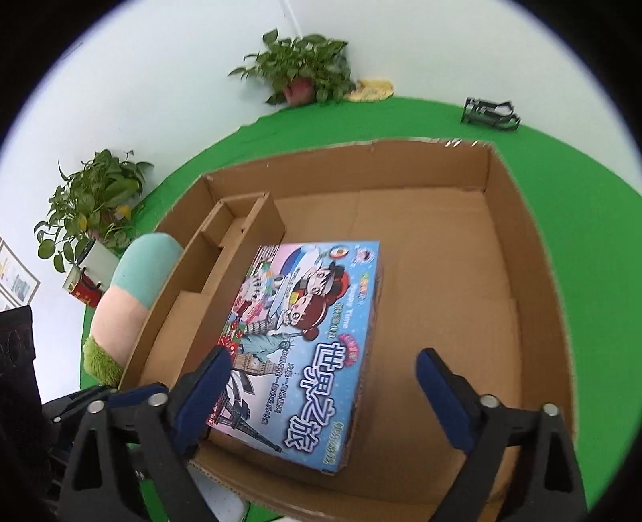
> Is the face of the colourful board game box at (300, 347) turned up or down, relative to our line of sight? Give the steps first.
Normal (right, down, forward): x=-0.29, y=-0.63, z=-0.72
Result: Up.
